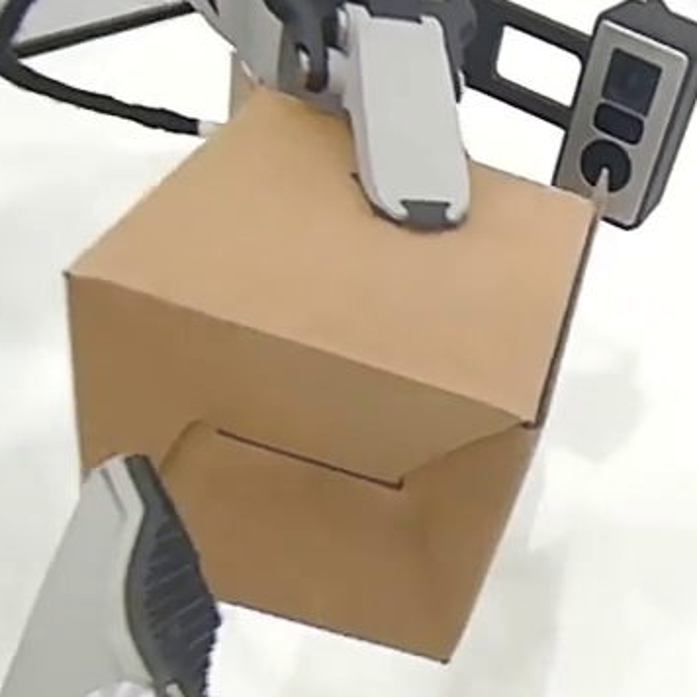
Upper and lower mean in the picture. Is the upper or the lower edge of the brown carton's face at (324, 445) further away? lower
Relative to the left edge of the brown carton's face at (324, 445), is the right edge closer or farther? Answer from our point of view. closer
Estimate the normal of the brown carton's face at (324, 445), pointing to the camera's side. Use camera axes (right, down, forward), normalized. (-0.30, 0.52, -0.80)
